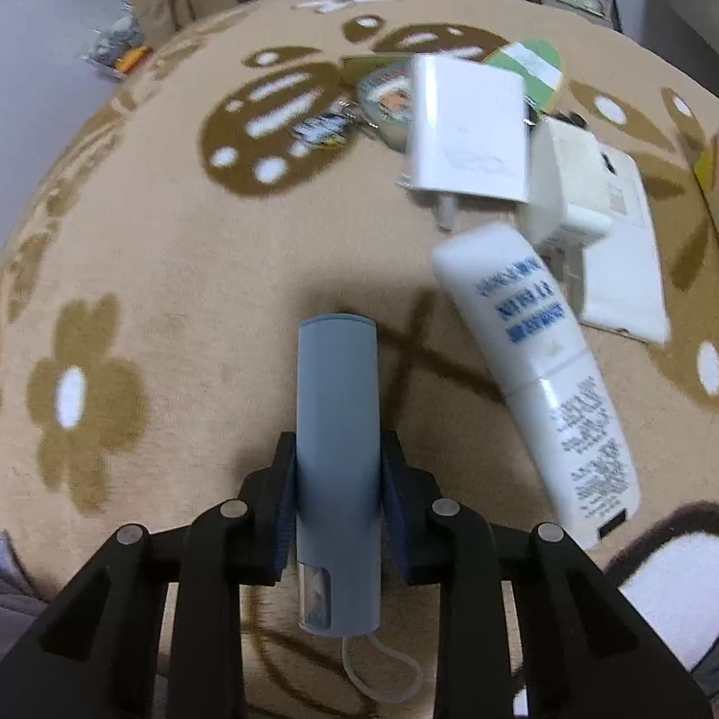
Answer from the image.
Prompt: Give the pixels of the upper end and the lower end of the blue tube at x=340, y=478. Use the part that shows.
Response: x=338, y=313 and x=342, y=639

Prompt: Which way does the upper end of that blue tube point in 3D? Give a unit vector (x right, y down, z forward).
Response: x=-0.03, y=-0.96, z=0.27

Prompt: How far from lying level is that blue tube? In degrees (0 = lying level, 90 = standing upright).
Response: 4 degrees.

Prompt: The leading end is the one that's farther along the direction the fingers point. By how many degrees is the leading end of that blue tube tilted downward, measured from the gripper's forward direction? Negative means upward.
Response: -58

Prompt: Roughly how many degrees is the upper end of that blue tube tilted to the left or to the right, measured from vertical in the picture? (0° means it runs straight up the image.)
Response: 1 degree left.

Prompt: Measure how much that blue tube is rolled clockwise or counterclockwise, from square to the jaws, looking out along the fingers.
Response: 1 degree CCW.

